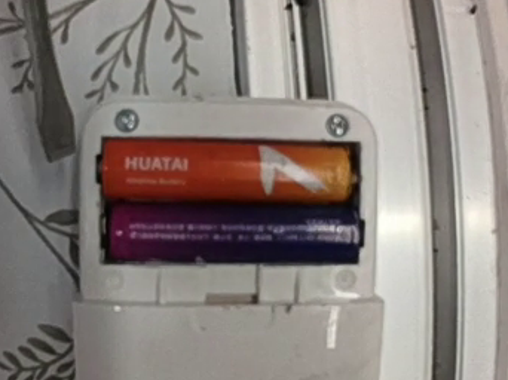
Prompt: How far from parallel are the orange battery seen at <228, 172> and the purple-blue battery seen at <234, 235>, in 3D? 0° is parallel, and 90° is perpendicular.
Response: 2°

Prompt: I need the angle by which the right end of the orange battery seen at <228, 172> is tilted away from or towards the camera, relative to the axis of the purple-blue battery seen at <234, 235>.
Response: away from the camera by 2°

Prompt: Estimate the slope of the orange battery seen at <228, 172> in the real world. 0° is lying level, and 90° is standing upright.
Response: 0°

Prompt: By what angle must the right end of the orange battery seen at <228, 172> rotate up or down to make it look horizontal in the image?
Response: turn it up by 2°

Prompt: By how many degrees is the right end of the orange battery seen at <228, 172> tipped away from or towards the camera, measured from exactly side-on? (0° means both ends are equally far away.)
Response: away from the camera by 7°

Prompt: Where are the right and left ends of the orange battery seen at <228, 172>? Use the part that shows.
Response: <355, 176> and <101, 168>

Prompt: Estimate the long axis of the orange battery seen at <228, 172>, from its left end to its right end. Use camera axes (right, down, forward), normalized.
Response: (0.99, 0.03, 0.16)

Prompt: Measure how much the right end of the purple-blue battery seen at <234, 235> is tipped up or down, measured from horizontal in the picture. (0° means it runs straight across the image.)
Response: down by 1°

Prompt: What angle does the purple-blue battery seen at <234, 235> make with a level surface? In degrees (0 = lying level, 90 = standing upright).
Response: 2°

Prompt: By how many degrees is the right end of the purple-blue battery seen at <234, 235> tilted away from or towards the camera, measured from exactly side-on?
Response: away from the camera by 6°

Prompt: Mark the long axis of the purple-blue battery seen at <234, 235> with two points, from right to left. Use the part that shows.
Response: <361, 237> and <107, 231>

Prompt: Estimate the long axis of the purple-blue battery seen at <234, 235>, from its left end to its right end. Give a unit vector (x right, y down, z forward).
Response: (0.99, 0.03, 0.13)

